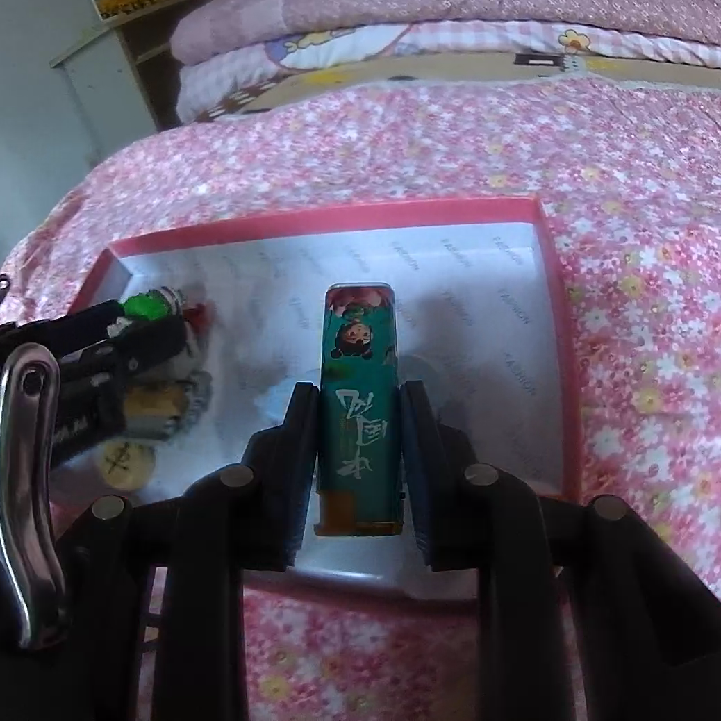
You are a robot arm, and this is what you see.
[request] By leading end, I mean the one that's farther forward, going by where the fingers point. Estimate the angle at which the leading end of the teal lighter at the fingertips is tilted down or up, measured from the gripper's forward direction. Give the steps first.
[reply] Ends: upper (354, 284); lower (364, 536)
Axis, lower to upper (right, down, forward): x=-0.04, y=-0.91, z=0.41
Fingers: x=0.00, y=-0.42, z=0.91
Result: 41° up
